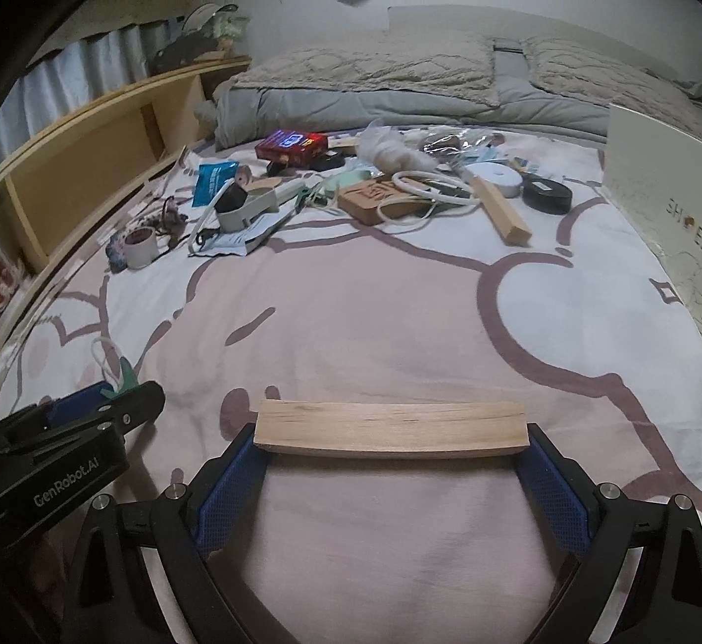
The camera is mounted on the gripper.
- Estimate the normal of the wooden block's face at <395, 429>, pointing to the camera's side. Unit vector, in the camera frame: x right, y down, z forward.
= (-0.13, -0.65, -0.75)
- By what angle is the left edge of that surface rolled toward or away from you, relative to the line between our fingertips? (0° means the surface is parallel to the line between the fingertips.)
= away by 2°
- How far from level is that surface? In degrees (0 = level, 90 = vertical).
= 5°
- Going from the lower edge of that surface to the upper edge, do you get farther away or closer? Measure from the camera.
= farther away
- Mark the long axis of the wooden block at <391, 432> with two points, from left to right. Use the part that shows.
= <255, 424> and <528, 427>
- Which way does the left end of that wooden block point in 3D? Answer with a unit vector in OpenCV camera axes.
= (-0.99, 0.01, 0.17)
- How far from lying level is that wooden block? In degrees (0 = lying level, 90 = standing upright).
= 4°
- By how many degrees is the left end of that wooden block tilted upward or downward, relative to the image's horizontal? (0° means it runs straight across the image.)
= up by 1°
